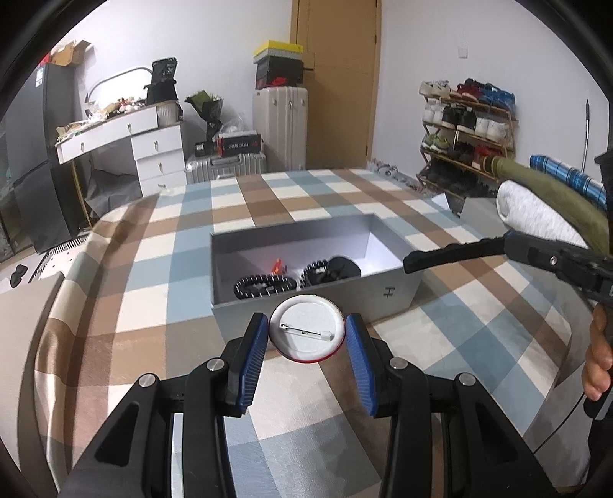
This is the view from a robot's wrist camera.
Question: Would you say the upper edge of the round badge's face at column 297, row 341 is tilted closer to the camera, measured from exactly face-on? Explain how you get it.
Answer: Normal (right, down, forward): (-0.01, -0.66, -0.75)
Result: Nope.

